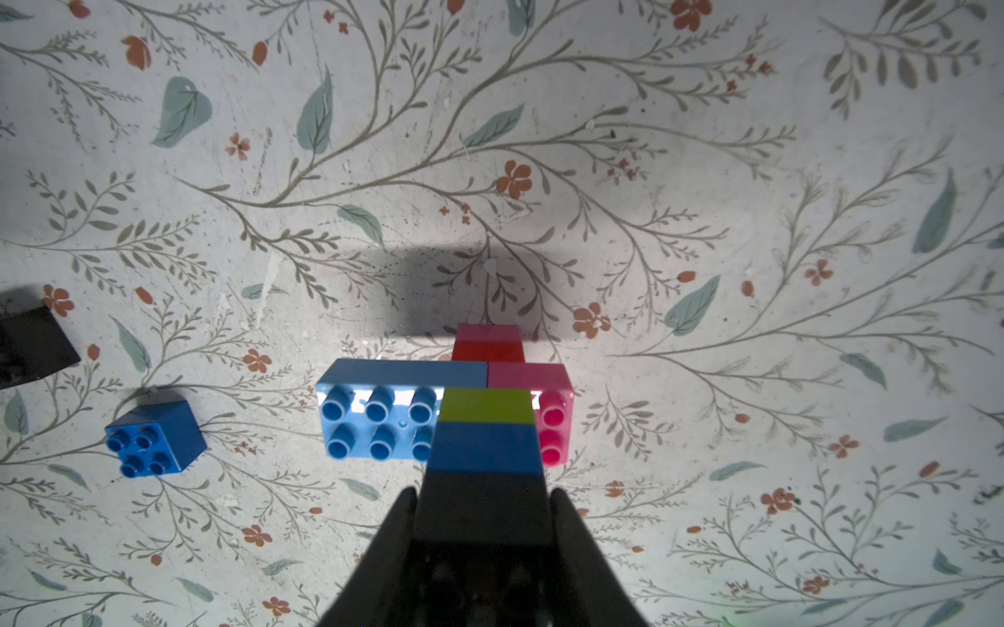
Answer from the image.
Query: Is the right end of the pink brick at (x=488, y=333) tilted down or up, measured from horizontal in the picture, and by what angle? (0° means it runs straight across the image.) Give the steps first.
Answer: Ends: right (x=521, y=333); left (x=455, y=332)
Result: 1° down
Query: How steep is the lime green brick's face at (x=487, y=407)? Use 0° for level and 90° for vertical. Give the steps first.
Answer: Normal (right, down, forward): [0.05, -0.94, -0.34]
Up: [0.02, 0.34, -0.94]
Result: 90°
